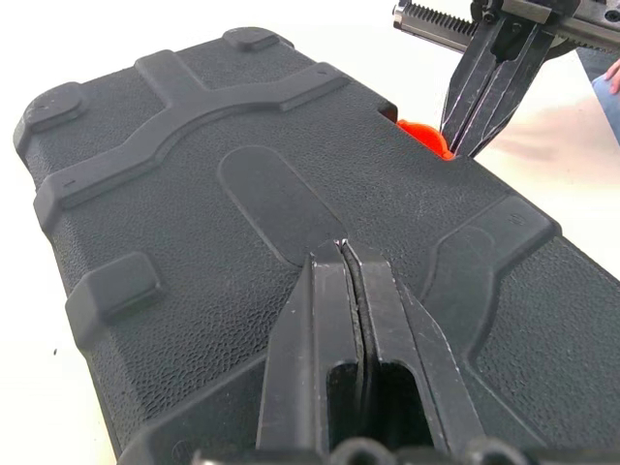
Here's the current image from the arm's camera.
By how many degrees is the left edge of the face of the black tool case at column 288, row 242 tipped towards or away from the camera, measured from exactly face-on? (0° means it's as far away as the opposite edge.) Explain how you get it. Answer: Normal (right, down, forward): (-0.01, -0.61, -0.79)
Result: 4 degrees away.
